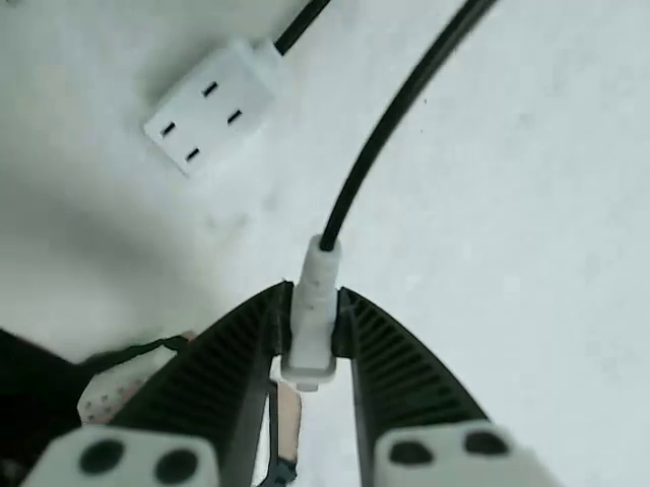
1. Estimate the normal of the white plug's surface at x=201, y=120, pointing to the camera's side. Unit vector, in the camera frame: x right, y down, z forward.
(-0.03, 0.33, -0.94)
